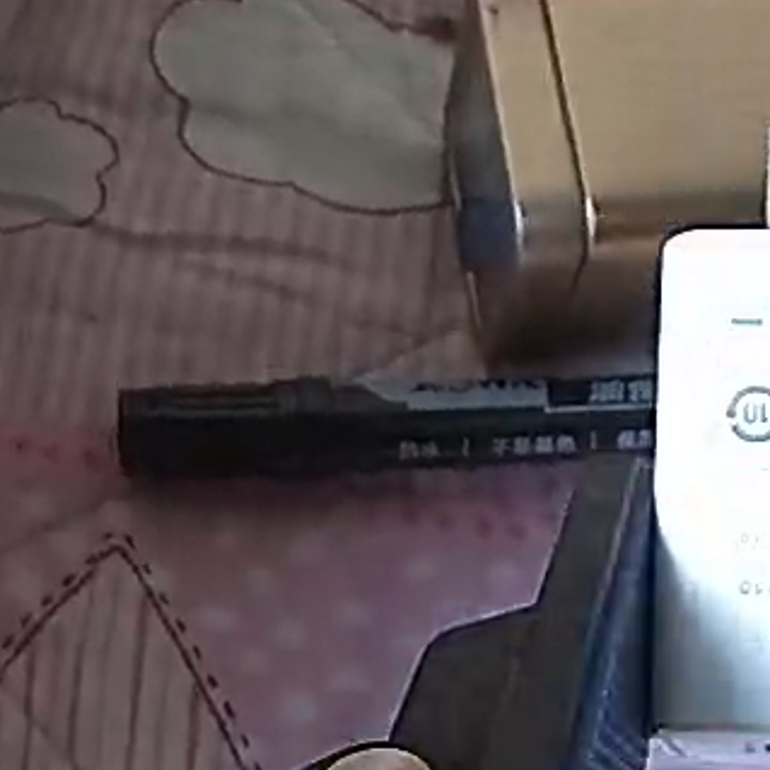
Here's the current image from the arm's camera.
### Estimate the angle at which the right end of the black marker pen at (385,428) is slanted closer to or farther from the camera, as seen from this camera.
Farther by 4 deg

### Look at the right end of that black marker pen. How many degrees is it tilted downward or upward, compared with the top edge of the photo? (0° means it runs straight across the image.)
Up by 3 deg

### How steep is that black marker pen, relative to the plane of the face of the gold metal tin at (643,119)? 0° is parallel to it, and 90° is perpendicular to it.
1 deg

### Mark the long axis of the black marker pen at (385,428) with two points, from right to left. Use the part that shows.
(655,409) and (116,440)

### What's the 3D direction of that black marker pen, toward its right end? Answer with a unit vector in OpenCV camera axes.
x=1.00, y=-0.06, z=0.07

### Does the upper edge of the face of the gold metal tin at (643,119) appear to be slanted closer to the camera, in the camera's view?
No

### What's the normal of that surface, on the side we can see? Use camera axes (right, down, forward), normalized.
x=0.07, y=-0.37, z=-0.93

